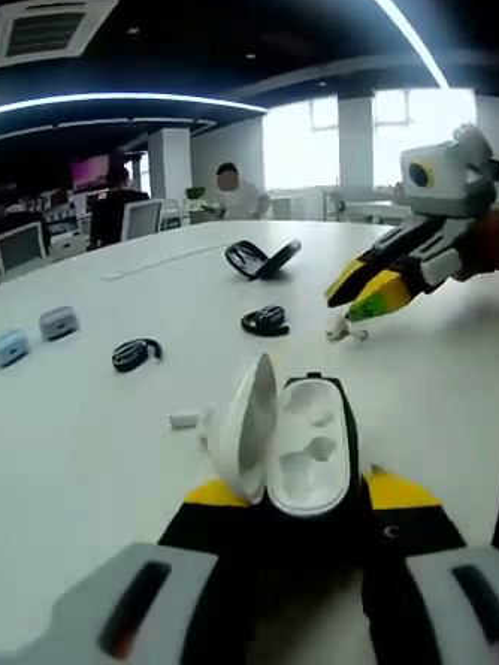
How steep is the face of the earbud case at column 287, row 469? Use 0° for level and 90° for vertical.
5°.

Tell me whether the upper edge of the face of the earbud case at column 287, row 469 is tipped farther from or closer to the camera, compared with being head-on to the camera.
Farther from the camera.

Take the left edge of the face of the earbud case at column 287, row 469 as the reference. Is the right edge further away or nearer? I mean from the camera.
Nearer.

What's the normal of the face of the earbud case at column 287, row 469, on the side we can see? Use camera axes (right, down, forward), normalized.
[-0.19, -0.86, -0.47]

